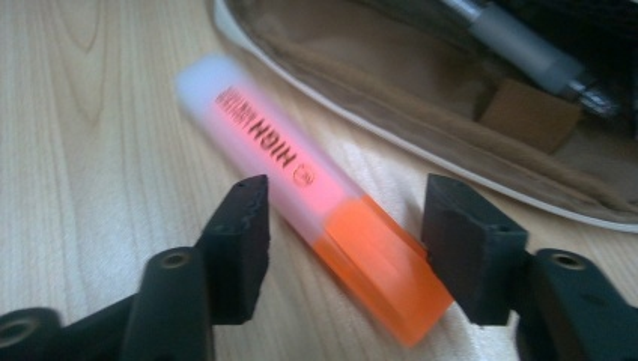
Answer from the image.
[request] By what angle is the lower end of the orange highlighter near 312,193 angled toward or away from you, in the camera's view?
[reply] 20° toward
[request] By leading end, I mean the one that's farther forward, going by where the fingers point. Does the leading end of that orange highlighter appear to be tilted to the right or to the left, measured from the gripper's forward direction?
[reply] left
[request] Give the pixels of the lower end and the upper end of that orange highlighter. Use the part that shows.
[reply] 433,326 and 193,62
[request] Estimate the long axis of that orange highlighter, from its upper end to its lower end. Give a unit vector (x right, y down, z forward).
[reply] [0.65, 0.70, -0.28]
